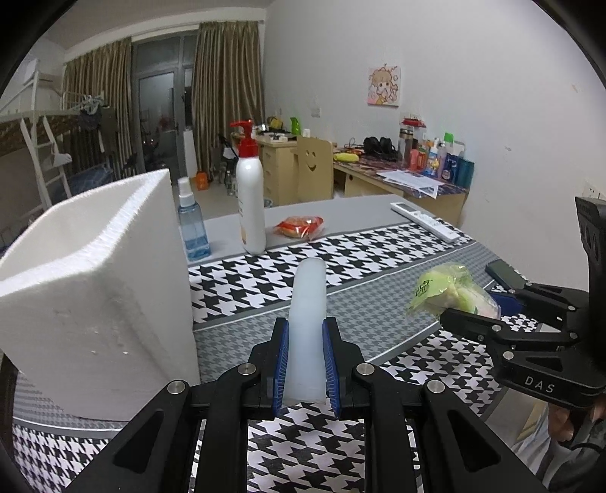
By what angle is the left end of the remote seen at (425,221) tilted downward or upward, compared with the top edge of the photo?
31 deg upward
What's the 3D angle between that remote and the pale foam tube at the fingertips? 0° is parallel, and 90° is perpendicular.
31 deg
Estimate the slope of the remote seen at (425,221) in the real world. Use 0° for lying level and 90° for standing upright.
0 deg
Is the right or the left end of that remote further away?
the left end
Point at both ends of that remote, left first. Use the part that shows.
(391,202) and (457,241)
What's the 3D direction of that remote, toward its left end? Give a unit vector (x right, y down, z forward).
(-0.44, -0.48, 0.76)
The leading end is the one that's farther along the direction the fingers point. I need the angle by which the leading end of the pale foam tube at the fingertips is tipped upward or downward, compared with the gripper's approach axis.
32 deg upward
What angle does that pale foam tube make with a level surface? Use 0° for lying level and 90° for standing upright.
12 deg
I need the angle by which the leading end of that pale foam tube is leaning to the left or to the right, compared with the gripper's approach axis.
3 deg to the right
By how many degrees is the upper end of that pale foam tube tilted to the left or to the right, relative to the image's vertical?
3 deg to the right
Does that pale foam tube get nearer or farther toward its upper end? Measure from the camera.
farther
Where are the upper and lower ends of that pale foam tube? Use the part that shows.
(310,258) and (303,406)
